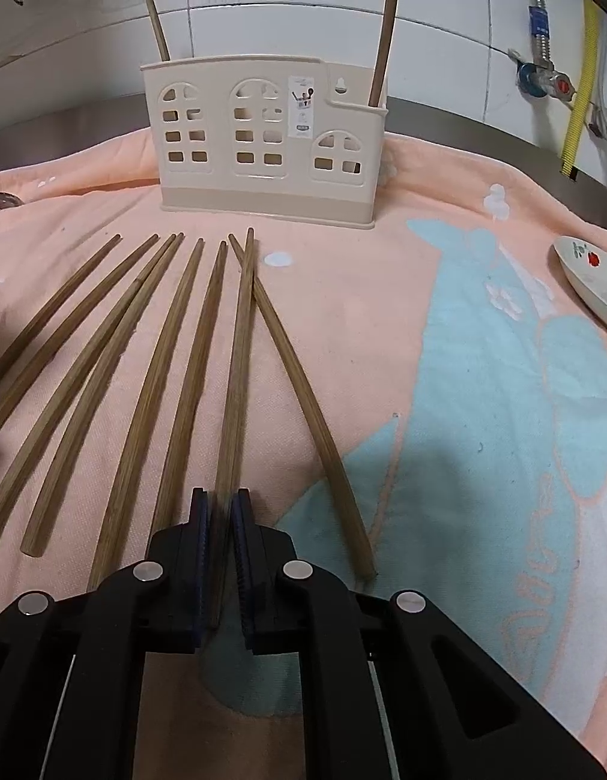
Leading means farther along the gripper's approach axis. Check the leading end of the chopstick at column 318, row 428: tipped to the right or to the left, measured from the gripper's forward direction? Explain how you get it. Ends: upper column 254, row 280; lower column 370, row 580
Axis, lower to upper (right, down, forward): (-0.30, -0.74, 0.60)
Fingers: (-0.23, -0.21, 0.95)
Result: left
